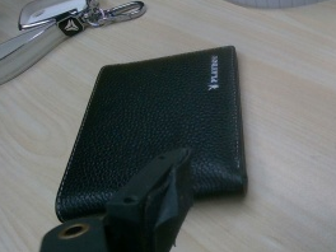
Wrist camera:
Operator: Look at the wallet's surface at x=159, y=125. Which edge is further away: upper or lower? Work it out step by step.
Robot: Normal (right, down, forward): (-0.39, -0.58, -0.72)
Result: Upper
